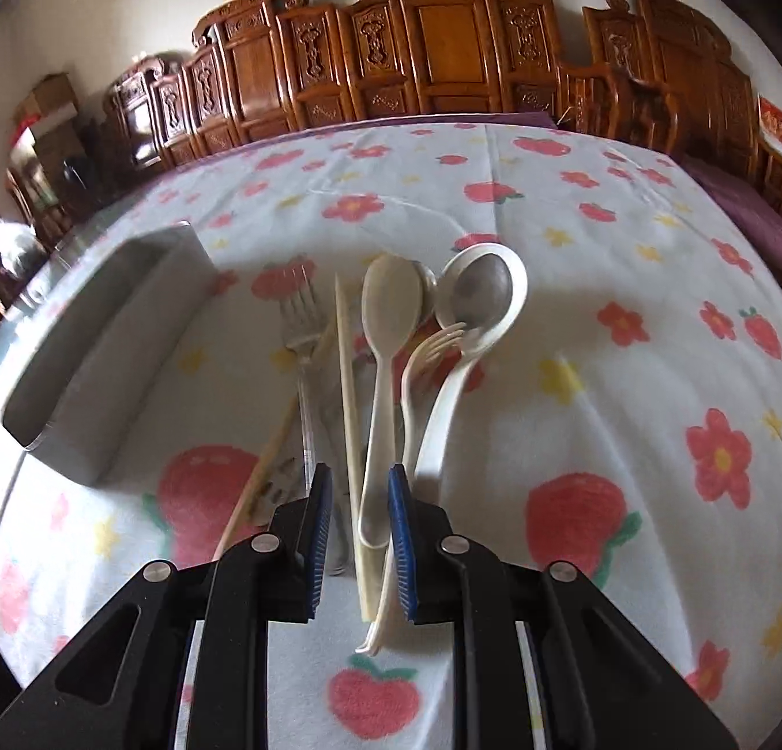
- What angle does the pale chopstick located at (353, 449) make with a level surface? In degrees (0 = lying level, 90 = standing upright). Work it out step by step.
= Ends: upper (339, 274); lower (369, 621)
Axis, lower to upper (right, down, forward): x=-0.14, y=-0.77, z=0.63
Up: x=-0.14, y=-0.59, z=-0.80
Result: 2 degrees
